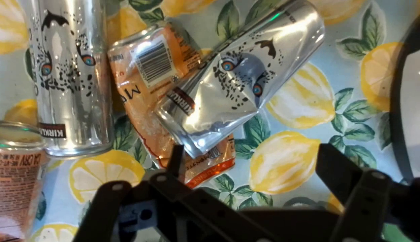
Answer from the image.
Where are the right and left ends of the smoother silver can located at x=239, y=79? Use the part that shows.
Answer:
x=316, y=9 and x=173, y=138
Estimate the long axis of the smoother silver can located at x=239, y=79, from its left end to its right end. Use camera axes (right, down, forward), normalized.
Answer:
[0.74, -0.67, 0.07]
